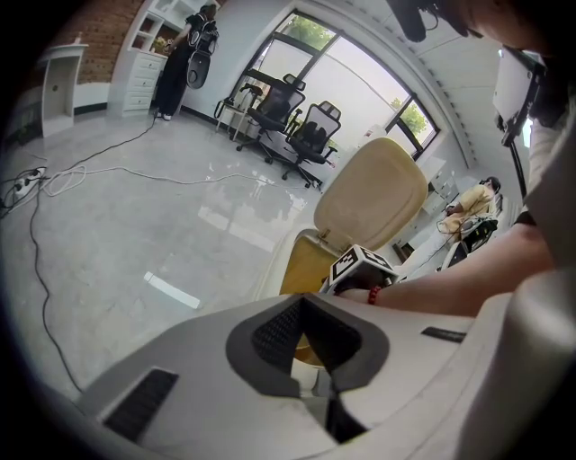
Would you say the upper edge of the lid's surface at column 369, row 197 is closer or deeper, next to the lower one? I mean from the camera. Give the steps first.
Normal (right, down, forward): [-0.22, 0.46, -0.86]
Result: closer

